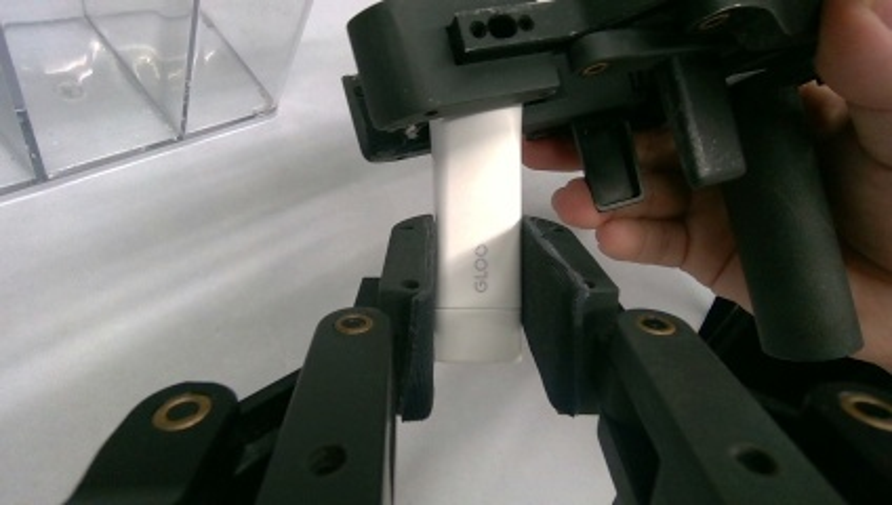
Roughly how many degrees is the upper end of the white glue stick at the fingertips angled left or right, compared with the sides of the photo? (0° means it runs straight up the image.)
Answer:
1 deg left.
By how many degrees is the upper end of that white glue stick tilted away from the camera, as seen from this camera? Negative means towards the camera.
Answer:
-2
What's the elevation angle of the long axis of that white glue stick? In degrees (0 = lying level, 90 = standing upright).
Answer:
29 deg.
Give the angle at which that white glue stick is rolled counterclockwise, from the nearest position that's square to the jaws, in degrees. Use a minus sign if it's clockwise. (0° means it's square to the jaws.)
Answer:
1
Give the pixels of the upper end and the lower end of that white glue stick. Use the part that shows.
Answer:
(477, 107) and (481, 361)
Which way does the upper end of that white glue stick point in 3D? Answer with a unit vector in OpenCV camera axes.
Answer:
x=-0.02, y=-1.00, z=-0.06
